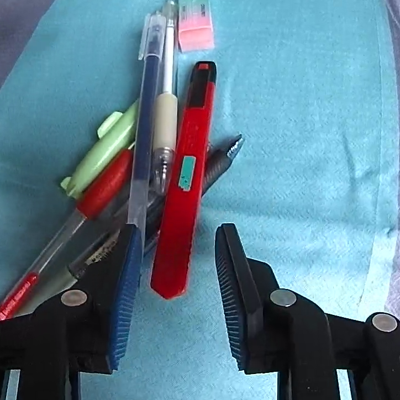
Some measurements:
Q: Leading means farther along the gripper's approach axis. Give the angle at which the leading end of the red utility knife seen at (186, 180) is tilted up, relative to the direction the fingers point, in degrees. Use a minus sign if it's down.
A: 43
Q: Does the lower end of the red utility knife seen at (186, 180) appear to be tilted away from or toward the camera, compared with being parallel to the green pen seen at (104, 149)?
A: Toward the camera
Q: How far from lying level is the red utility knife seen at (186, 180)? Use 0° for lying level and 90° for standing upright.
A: 8°
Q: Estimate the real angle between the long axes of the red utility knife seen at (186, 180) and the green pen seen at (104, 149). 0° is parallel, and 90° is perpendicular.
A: 32°
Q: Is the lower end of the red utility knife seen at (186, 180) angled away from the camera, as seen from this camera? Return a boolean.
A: False
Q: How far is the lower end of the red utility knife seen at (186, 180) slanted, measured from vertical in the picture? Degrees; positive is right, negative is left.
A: -9
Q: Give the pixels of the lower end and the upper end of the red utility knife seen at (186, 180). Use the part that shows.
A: (166, 298) and (206, 61)
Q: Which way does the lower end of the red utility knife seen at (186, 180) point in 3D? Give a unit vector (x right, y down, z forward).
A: [-0.13, 0.91, -0.40]
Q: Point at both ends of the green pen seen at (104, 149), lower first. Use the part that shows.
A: (68, 196) and (140, 103)
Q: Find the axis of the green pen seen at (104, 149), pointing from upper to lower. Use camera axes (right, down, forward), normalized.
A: [-0.58, 0.81, -0.09]
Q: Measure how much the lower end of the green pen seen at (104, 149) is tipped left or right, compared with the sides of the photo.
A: 37° left
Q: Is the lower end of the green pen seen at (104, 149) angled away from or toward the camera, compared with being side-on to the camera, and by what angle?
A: 2° toward the camera
